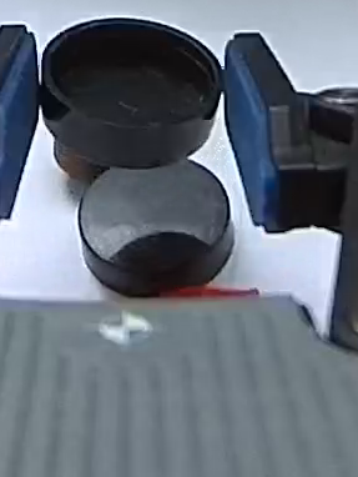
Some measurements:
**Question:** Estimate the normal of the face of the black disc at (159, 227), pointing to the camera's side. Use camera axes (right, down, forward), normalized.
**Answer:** [-0.08, -0.54, -0.84]

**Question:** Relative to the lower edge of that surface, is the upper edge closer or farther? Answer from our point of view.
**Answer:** farther

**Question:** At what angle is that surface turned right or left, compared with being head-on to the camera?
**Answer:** 7° left

